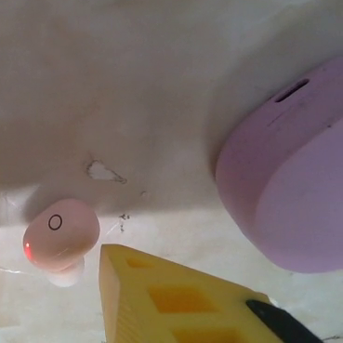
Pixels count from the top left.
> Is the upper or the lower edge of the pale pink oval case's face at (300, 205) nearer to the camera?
The upper edge.
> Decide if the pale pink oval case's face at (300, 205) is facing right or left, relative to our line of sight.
Right.
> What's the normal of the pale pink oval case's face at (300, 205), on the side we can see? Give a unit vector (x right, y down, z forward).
(0.30, 0.49, -0.82)
